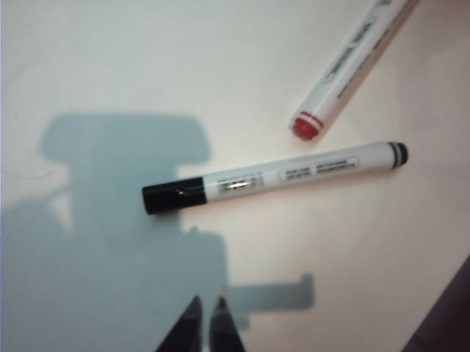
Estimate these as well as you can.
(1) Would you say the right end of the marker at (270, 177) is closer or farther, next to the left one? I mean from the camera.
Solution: farther
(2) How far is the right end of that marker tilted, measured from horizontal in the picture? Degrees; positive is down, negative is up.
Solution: -11
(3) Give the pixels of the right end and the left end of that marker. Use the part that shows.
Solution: (407, 149) and (144, 202)
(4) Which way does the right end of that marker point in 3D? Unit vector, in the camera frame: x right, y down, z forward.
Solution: [0.98, -0.19, 0.10]
